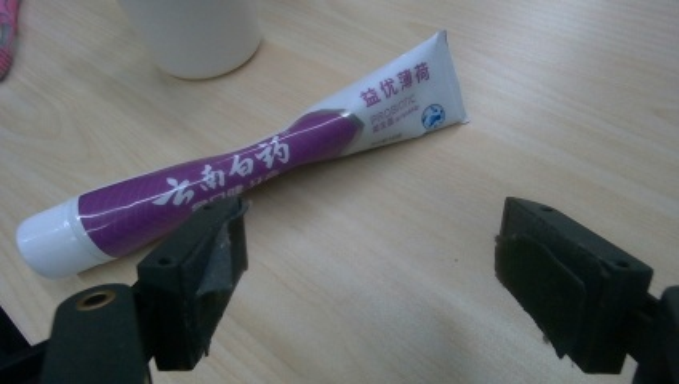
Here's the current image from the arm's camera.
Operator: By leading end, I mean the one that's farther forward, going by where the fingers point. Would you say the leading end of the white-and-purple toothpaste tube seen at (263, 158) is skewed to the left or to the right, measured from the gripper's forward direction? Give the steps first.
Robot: Ends: right (459, 77); left (24, 257)
Axis, left to right (right, down, forward): (0.89, -0.41, 0.21)
Fingers: (-0.01, -0.31, 0.95)
Result: To the right
